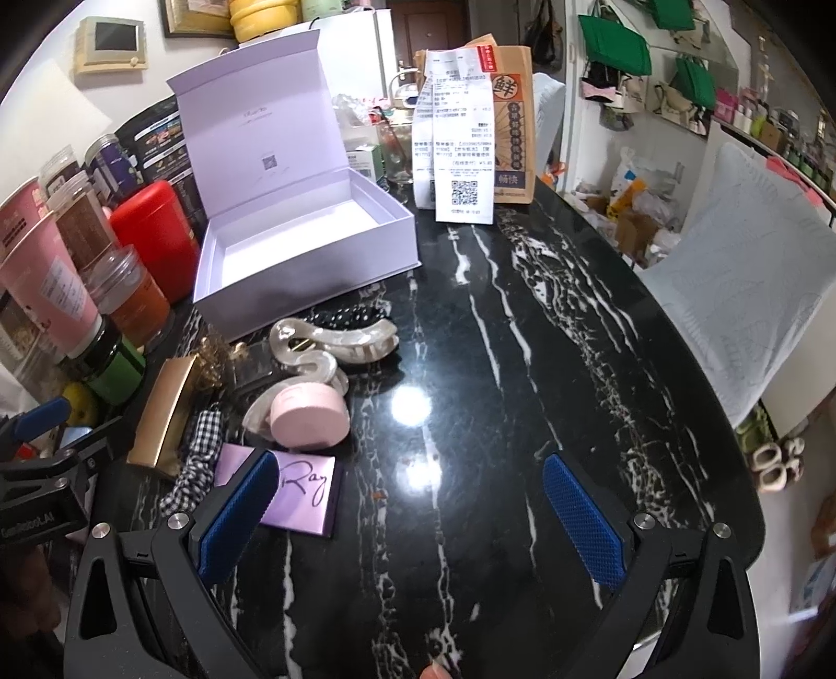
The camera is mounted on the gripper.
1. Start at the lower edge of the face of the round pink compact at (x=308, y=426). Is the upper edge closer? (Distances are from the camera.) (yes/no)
Yes
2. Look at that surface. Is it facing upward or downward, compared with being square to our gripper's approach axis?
Down
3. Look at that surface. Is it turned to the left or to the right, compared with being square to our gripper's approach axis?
Right
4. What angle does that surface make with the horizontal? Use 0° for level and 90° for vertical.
83°
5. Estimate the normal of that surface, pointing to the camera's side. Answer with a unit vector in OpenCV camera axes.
(0.29, 0.62, -0.73)
